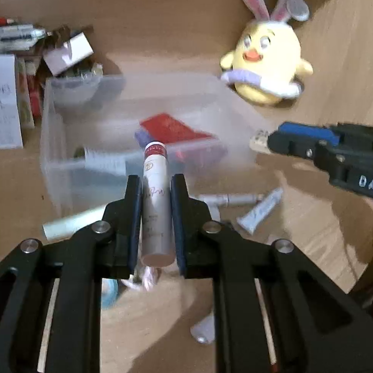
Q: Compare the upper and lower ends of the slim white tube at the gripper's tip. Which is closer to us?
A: the lower end
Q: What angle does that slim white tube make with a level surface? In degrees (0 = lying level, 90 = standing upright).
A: 9 degrees
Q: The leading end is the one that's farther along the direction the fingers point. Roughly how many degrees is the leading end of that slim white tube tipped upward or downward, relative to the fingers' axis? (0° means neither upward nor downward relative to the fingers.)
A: 12 degrees upward
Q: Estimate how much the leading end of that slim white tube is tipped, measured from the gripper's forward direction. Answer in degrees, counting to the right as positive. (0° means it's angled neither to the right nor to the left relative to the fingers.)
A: 0
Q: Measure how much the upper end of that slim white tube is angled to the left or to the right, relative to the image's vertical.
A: 1 degree to the left
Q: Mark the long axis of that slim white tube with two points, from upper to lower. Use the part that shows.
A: 155,141 and 158,267
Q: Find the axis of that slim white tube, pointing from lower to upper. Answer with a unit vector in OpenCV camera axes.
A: x=-0.12, y=-0.67, z=0.73
